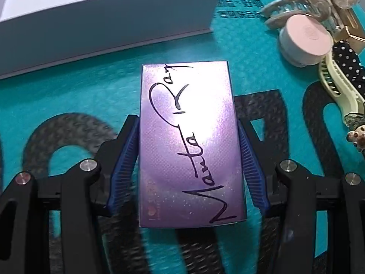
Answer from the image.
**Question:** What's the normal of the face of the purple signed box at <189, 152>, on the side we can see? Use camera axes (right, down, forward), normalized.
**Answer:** [0.00, -0.23, -0.97]

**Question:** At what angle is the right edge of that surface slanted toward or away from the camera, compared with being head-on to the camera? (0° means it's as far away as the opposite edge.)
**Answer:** Away by 1°

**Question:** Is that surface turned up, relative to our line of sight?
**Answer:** Yes

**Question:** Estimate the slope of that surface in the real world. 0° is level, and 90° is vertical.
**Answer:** 9°

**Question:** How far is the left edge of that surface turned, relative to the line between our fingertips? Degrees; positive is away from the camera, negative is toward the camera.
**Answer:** 0

